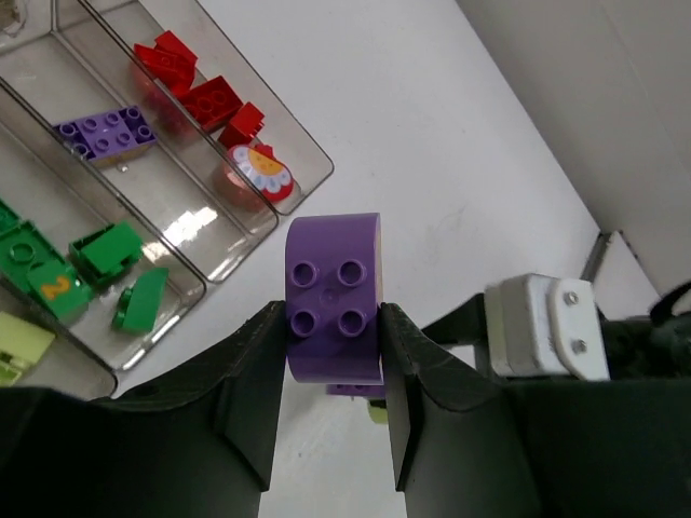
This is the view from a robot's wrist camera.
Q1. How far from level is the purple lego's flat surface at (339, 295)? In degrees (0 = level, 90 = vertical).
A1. 42°

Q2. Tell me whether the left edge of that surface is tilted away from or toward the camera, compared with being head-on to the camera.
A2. Away from the camera

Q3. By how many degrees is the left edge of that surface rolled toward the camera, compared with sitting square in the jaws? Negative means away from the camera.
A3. -8

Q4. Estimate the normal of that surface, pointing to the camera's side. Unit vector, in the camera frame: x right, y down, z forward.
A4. x=-0.14, y=-0.10, z=-0.98

